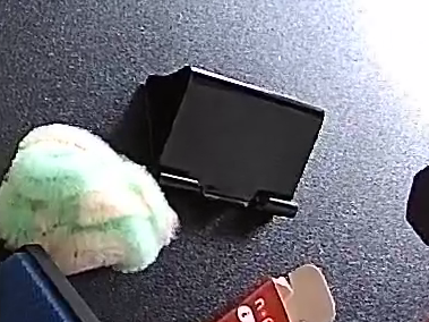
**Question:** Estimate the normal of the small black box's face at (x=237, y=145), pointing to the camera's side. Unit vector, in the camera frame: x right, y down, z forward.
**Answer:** x=0.47, y=0.34, z=-0.81

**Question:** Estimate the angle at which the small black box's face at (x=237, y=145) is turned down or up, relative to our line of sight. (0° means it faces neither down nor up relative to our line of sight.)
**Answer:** down by 22°

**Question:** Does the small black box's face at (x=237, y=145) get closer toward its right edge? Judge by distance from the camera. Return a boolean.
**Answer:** false

